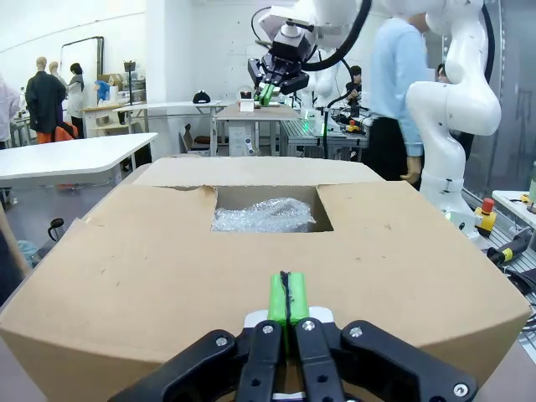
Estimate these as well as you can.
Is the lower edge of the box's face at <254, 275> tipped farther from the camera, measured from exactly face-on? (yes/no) no
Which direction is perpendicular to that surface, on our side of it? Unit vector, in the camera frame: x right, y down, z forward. x=0.01, y=-0.92, z=-0.38
